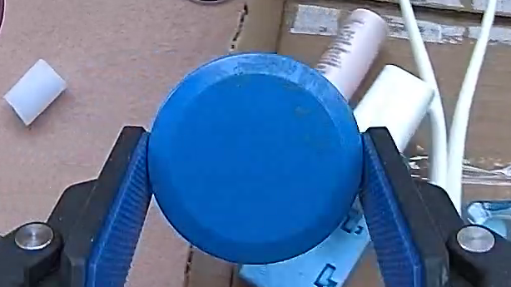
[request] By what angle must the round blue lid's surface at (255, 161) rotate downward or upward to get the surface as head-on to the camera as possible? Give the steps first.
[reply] Normal (right, down, forward): (-0.03, 0.05, -1.00)
Result: Turn it upward by 5 degrees
